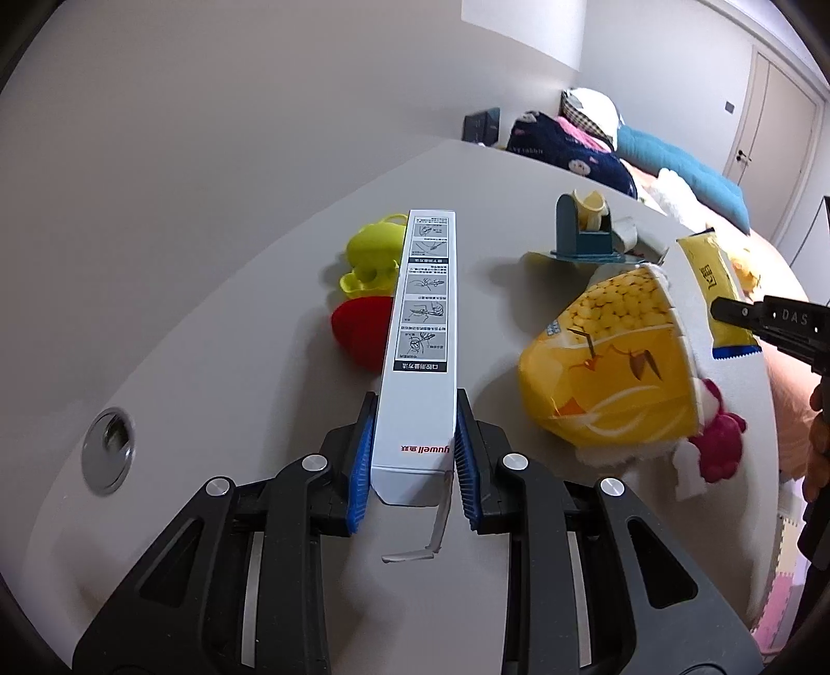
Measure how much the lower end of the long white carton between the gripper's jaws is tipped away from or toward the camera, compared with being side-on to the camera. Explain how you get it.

Ends: lower <406, 533>; upper <434, 208>
Axis, upper to lower (right, down, forward): [-0.09, 0.83, -0.55]
Result: toward the camera by 37 degrees

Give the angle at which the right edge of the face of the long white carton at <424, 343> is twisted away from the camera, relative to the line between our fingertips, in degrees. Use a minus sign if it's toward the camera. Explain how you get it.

Normal (right, down, forward): [-0.04, -0.58, -0.81]
Line between the fingertips: [1.00, 0.01, 0.01]
Result: -3

